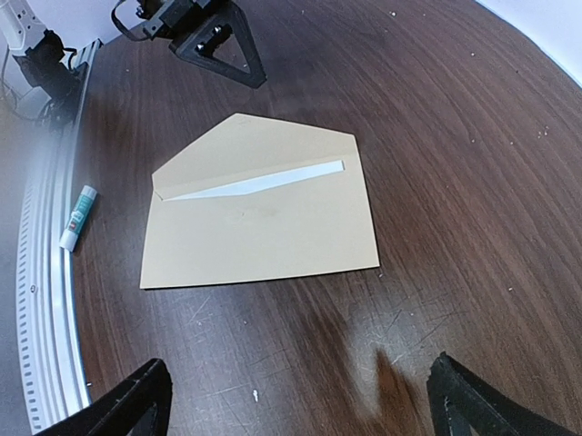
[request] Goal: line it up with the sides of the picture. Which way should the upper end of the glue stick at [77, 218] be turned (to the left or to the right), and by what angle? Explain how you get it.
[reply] Ends: upper [91, 187]; lower [65, 249]
Result: Turn it 23 degrees to the left
